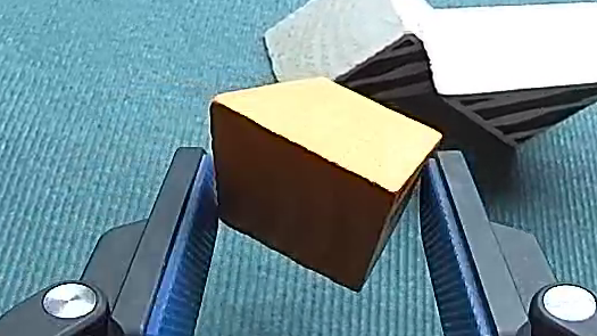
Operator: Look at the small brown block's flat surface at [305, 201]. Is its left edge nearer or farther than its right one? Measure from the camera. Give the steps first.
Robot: Normal (right, down, forward): [-0.47, 0.67, -0.58]
Result: farther
